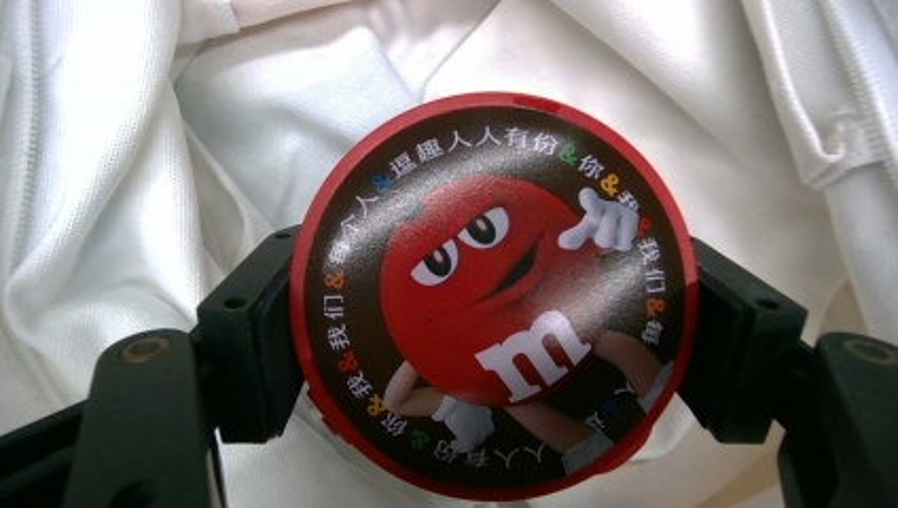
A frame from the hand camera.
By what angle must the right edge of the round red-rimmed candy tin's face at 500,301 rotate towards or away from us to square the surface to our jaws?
0°.
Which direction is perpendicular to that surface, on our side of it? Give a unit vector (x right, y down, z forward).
(0.01, 0.02, -1.00)
